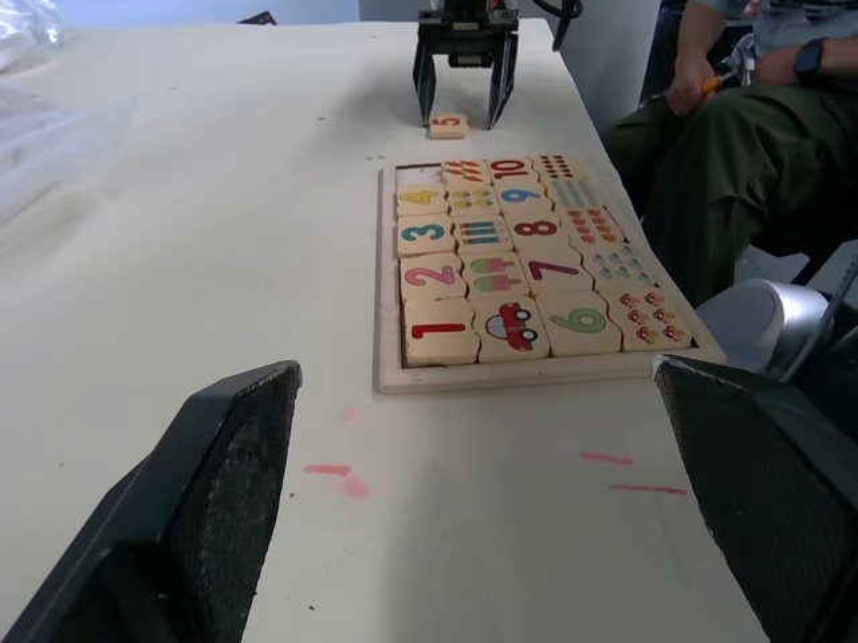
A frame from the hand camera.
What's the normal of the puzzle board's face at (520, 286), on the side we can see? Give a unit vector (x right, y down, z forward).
[-0.04, -0.76, -0.65]
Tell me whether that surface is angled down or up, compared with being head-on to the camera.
up
